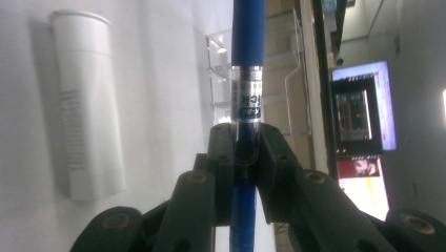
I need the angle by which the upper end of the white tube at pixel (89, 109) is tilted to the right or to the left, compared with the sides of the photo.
5° to the left
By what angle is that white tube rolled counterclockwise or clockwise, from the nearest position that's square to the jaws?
3° counterclockwise
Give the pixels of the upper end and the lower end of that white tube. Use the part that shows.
(81, 11) and (97, 199)
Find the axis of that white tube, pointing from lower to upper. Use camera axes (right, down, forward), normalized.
x=-0.04, y=-1.00, z=-0.07
